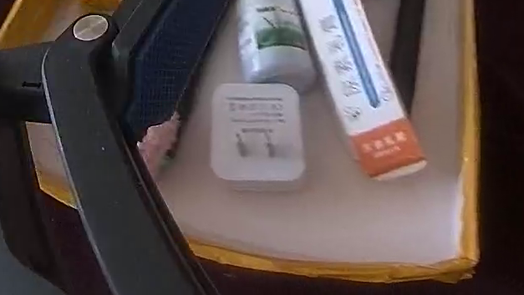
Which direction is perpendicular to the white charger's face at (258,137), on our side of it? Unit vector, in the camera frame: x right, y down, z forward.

[-0.09, -0.34, -0.94]

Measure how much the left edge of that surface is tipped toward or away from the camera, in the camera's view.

6 degrees away from the camera

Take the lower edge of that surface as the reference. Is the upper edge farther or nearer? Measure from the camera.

farther

